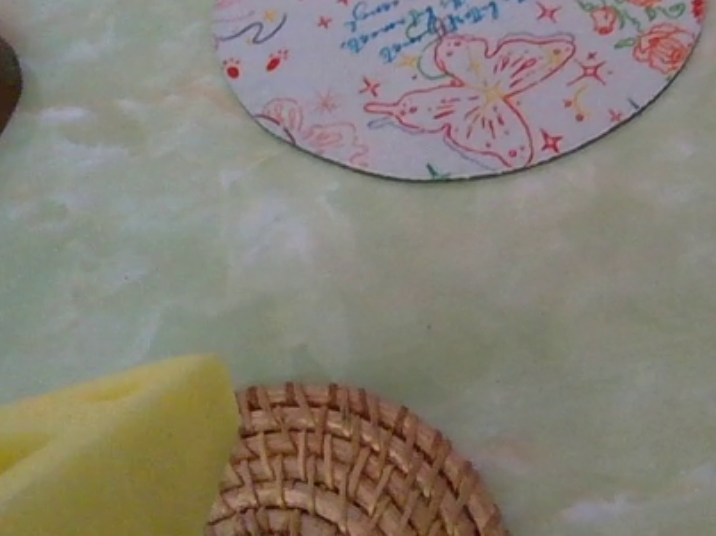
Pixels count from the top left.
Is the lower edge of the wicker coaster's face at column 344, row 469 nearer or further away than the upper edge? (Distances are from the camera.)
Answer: nearer
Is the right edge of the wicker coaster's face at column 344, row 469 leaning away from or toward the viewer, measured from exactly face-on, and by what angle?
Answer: 19° toward the viewer
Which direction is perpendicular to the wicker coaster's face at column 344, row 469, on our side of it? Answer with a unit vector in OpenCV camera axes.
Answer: x=-0.29, y=-0.46, z=-0.84
